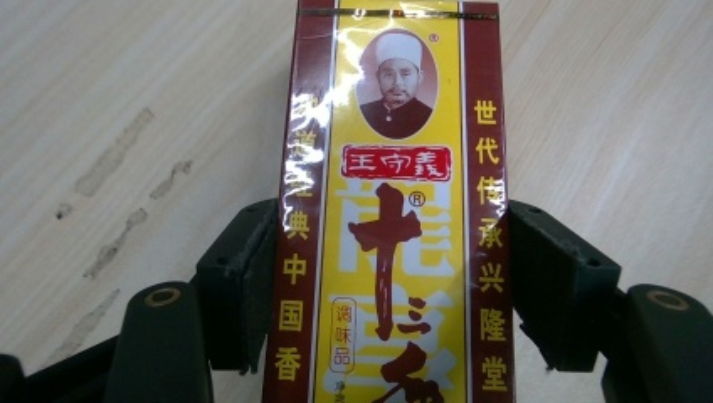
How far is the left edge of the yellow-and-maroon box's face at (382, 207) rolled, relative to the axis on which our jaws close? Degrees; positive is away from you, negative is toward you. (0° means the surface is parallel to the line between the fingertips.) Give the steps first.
Normal (right, down, forward): x=-0.01, y=-0.23, z=-0.97
Line between the fingertips: x=1.00, y=0.00, z=0.00
Result: 0
